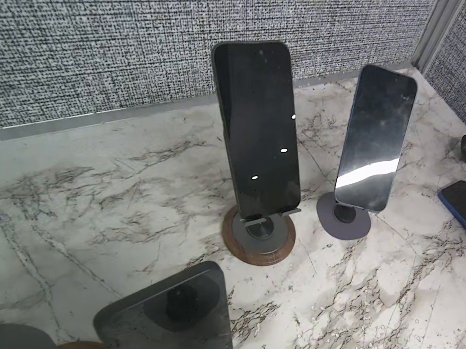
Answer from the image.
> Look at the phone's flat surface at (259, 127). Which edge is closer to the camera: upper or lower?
the upper edge
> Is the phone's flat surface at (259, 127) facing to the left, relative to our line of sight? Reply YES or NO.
NO
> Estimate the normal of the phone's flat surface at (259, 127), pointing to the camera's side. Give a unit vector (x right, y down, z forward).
(0.25, 0.25, -0.94)
